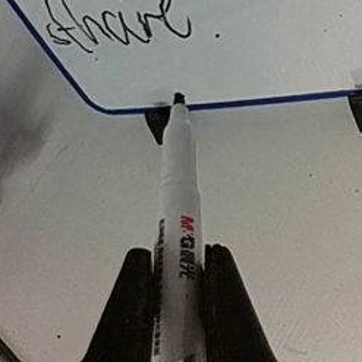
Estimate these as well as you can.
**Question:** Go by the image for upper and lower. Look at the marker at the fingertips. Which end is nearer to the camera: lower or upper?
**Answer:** lower

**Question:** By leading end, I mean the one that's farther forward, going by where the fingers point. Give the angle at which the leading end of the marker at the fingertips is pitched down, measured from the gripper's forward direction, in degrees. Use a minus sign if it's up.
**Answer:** 0

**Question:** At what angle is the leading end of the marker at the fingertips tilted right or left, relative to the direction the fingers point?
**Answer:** 0°

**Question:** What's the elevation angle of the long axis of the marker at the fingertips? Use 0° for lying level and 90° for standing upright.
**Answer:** 24°

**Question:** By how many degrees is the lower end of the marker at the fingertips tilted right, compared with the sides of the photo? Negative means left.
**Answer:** 0

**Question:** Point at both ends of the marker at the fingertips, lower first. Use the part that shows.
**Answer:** <178, 361> and <178, 94>

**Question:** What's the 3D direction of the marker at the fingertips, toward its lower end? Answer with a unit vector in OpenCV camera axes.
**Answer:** (0.00, 0.71, -0.71)

